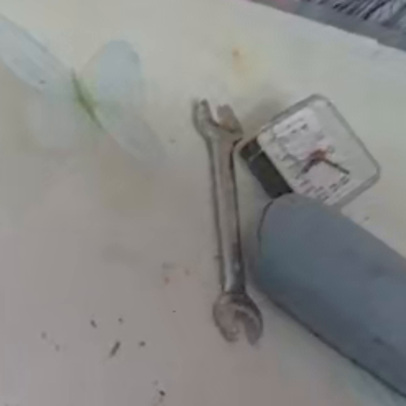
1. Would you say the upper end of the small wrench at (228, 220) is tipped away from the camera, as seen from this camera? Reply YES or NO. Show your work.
Ends: upper (217, 98); lower (238, 343)
Axis, lower to upper (right, down, forward): [-0.05, -0.75, 0.66]
Result: YES
